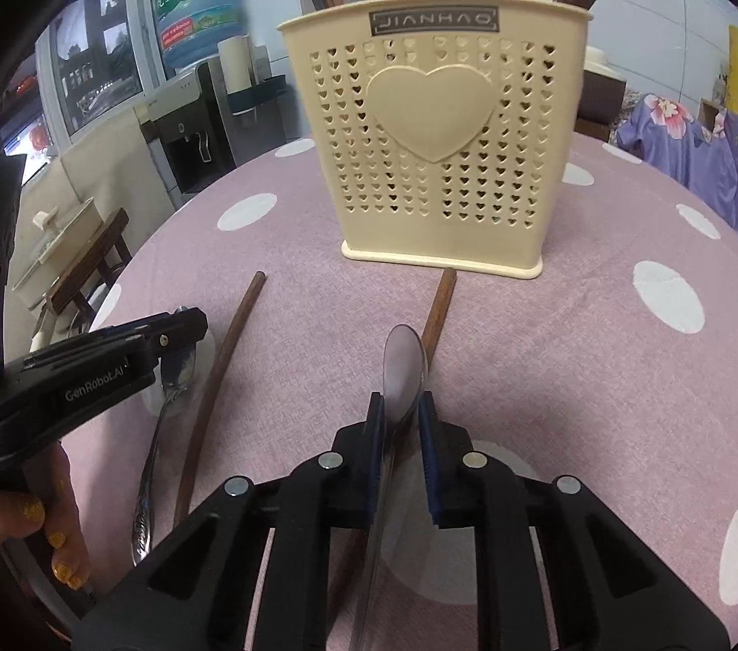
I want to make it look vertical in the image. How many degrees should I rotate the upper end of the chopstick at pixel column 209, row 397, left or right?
turn it 18 deg left
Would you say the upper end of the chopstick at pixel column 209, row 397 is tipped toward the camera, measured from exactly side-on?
nope
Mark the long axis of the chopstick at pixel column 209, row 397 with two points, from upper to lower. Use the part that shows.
column 261, row 271 and column 178, row 528
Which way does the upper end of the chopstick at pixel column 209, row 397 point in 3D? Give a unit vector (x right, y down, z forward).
(0.13, -0.80, 0.58)
